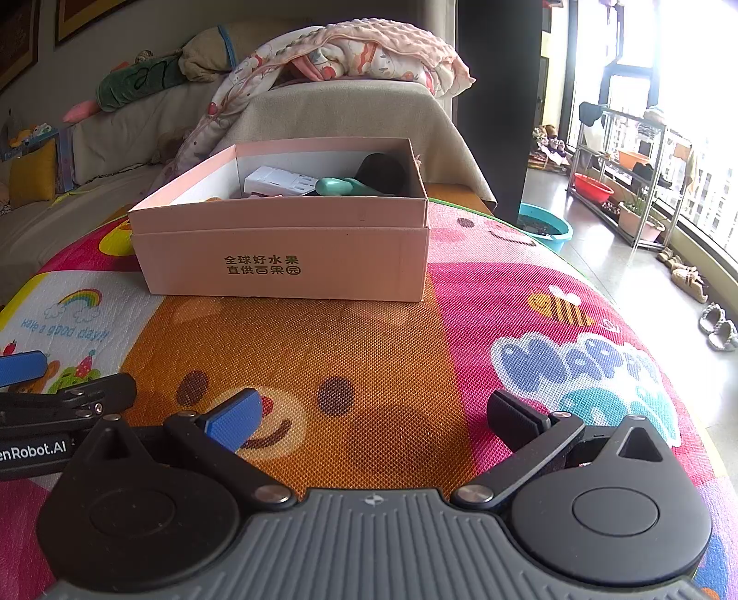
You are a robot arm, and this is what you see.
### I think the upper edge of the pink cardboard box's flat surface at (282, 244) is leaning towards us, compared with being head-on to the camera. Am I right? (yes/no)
yes

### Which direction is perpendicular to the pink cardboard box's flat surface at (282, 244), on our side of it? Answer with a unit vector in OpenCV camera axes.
x=-0.05, y=0.55, z=-0.83

